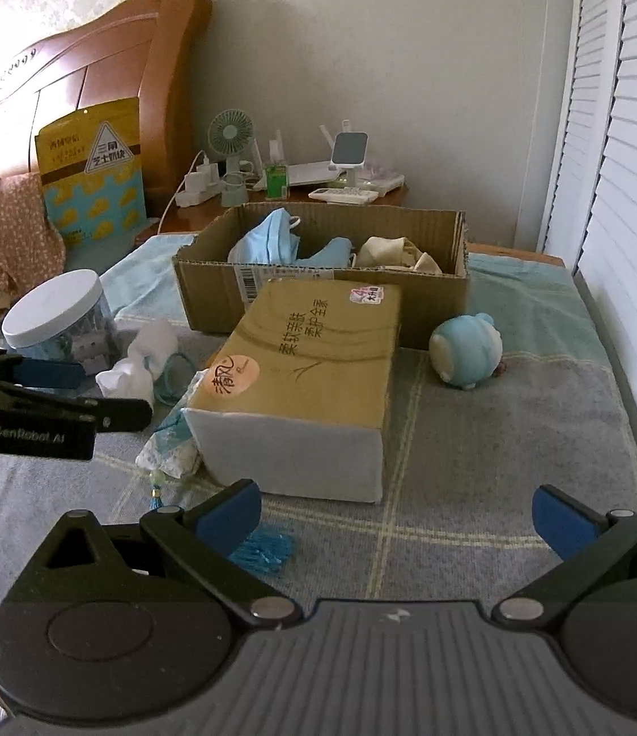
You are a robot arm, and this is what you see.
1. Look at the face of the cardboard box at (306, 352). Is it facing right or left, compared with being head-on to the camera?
left
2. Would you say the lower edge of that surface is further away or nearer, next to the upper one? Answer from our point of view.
nearer
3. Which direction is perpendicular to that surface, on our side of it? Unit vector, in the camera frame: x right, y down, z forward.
x=-0.07, y=-0.76, z=-0.64
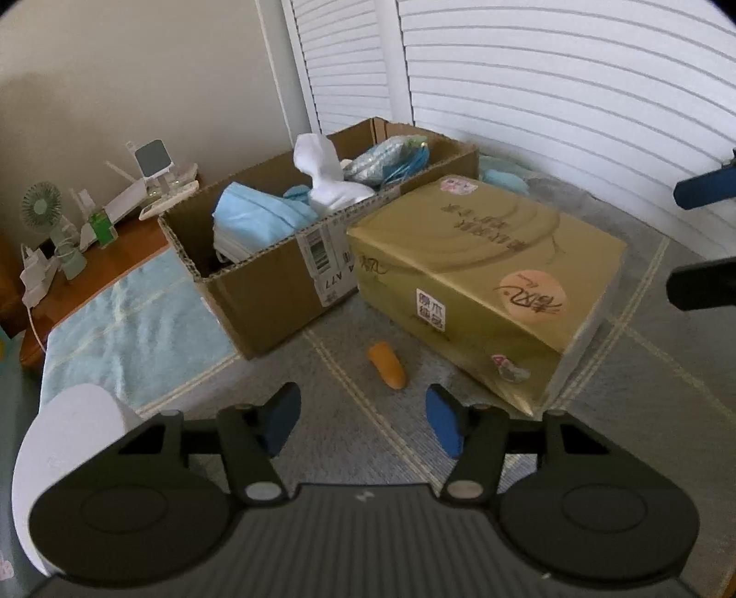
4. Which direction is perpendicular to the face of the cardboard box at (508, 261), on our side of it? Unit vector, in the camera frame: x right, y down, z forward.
x=-0.16, y=-0.70, z=-0.70
